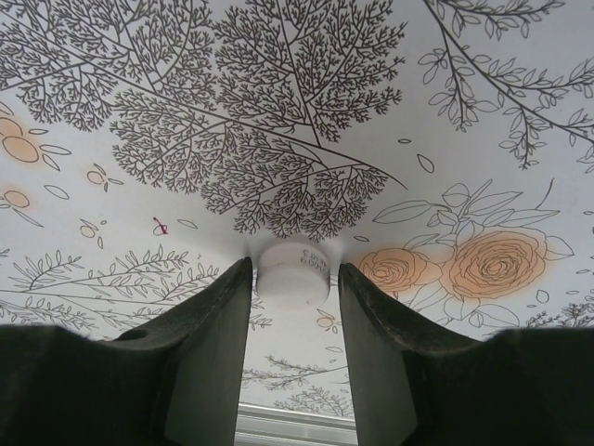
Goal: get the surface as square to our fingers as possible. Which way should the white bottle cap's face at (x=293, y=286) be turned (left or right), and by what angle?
0 degrees
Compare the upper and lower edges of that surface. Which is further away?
Lower
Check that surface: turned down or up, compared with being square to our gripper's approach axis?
Up
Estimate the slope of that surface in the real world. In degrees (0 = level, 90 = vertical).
6 degrees
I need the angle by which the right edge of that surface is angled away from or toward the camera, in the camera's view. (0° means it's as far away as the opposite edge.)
2 degrees toward
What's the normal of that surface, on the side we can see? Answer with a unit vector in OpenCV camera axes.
(-0.02, 0.55, -0.83)
